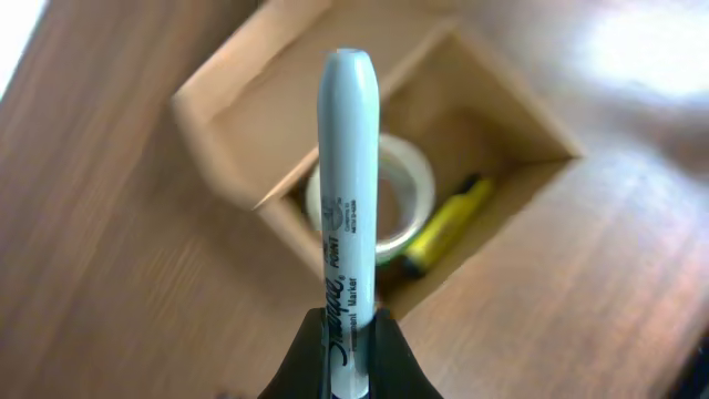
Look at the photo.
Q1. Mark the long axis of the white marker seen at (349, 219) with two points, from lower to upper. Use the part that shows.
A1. (348, 398) and (350, 49)

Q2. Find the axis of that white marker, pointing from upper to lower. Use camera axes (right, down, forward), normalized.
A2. (-0.01, 0.95, 0.31)

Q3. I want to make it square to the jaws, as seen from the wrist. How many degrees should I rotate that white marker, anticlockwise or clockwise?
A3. 0°

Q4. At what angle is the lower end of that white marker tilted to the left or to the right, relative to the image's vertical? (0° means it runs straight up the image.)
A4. 0°

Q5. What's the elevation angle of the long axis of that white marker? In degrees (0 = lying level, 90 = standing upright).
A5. 15°

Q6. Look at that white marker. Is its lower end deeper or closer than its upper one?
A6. deeper

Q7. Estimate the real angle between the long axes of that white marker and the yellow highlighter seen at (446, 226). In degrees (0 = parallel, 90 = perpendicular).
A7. 58°

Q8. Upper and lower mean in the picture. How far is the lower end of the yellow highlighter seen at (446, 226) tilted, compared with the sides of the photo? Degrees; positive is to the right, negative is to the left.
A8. -40

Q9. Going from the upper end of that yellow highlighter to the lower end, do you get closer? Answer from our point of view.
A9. yep

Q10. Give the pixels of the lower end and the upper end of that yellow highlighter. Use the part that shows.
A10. (407, 273) and (486, 178)

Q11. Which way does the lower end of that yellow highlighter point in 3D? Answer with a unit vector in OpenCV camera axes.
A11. (-0.66, 0.67, -0.34)

